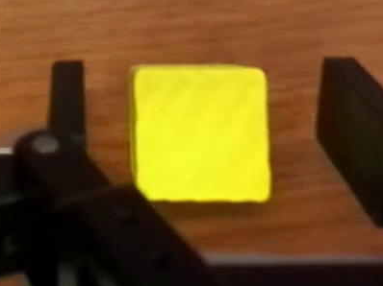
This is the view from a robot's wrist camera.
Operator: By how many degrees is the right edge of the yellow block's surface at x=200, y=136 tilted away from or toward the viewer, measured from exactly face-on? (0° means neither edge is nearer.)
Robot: away by 3°
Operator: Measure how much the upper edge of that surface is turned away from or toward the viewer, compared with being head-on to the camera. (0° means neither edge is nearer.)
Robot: toward by 2°
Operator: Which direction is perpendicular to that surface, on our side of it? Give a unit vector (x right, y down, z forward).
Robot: (0.04, 0.04, -1.00)
